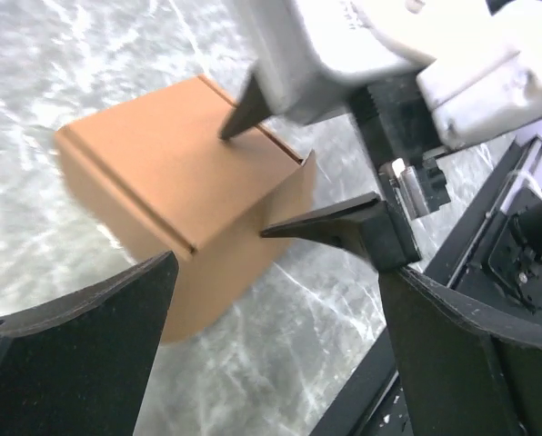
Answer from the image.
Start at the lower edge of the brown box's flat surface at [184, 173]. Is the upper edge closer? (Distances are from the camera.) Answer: no
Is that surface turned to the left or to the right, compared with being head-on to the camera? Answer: to the right
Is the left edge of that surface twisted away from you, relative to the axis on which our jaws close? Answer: no
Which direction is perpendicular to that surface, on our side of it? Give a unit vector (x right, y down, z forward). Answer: [0.31, -0.57, -0.76]
